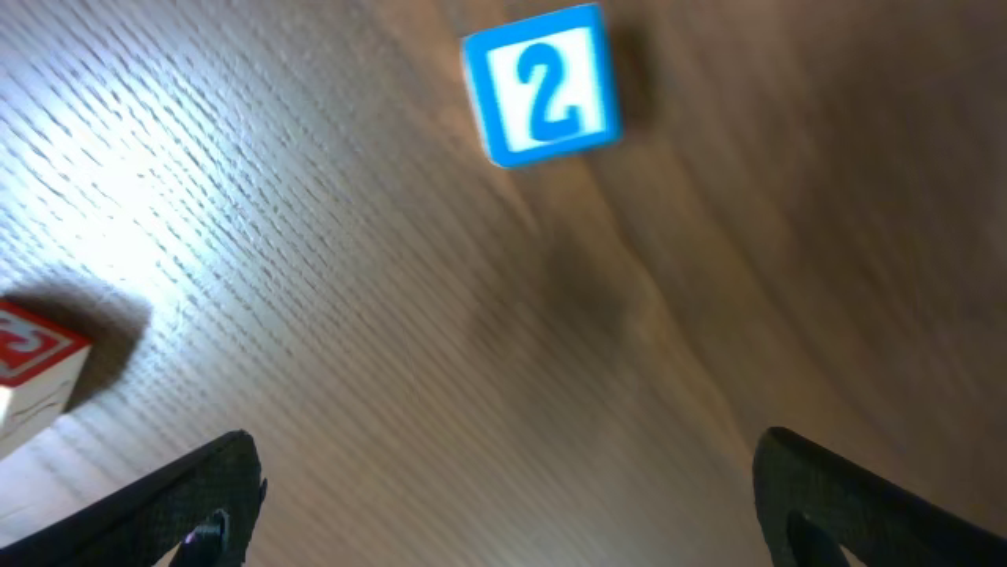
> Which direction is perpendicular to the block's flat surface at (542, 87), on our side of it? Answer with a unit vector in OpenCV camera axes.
x=0.05, y=0.28, z=-0.96
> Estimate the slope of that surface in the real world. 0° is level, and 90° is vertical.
2°
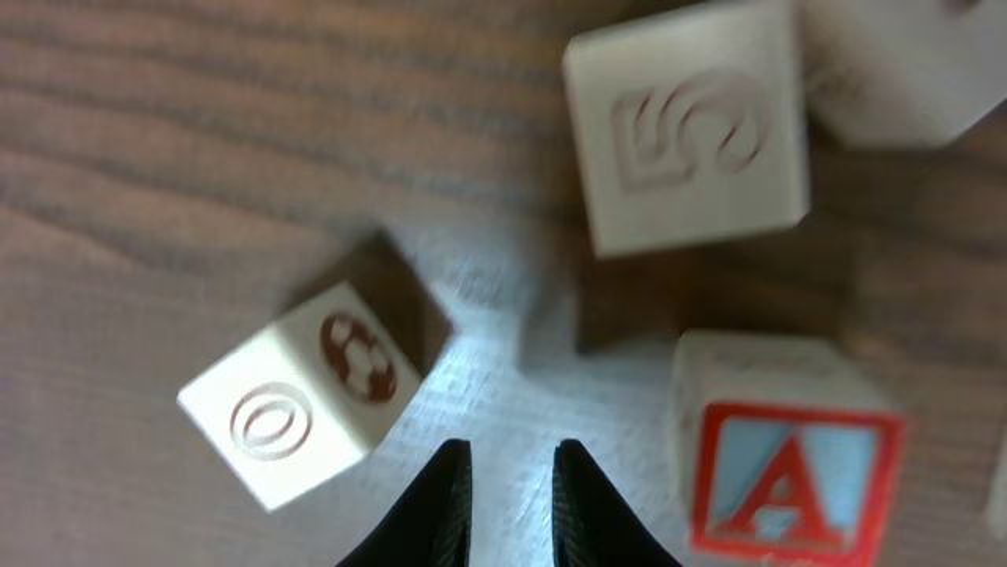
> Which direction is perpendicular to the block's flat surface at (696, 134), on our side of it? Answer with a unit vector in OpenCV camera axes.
x=-0.17, y=0.26, z=-0.95
